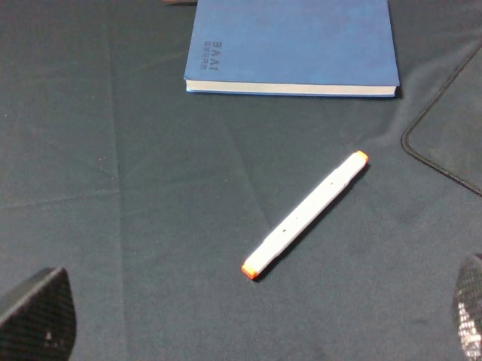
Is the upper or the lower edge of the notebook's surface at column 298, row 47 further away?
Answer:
Upper
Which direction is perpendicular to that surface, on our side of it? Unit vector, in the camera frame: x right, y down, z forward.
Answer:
[-0.07, -0.53, -0.84]
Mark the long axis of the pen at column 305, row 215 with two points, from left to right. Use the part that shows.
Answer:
column 244, row 273 and column 367, row 155
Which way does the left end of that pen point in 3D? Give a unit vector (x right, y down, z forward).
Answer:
[-0.71, 0.62, -0.33]
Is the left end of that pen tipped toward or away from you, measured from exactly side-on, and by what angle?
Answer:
23° toward
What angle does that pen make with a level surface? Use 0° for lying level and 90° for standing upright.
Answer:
2°
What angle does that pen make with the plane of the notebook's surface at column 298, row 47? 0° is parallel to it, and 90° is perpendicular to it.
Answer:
0°
